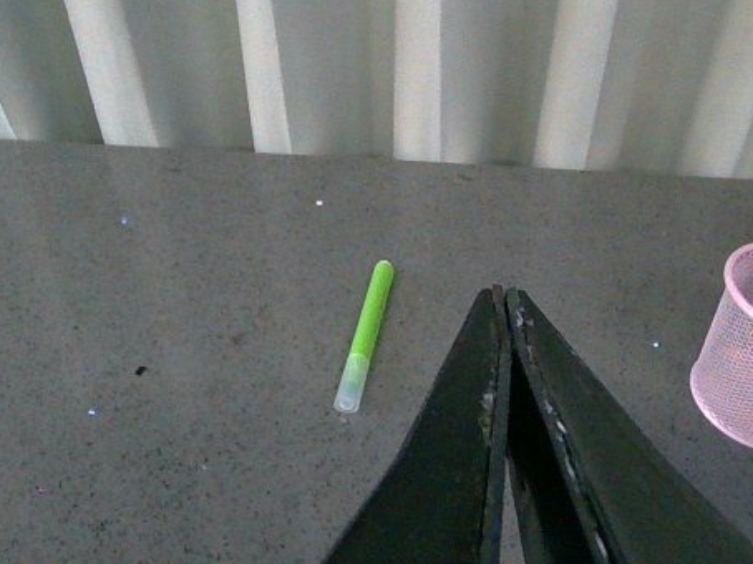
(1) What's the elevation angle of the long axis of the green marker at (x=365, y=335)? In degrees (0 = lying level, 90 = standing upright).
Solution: 2°
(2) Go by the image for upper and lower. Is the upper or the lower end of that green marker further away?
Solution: The upper end
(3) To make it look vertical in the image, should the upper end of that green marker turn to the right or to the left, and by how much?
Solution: Turn it to the left by 16°
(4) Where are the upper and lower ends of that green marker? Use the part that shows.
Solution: (x=386, y=261) and (x=343, y=413)
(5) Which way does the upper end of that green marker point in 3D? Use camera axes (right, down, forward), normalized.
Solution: (0.19, -0.67, 0.72)
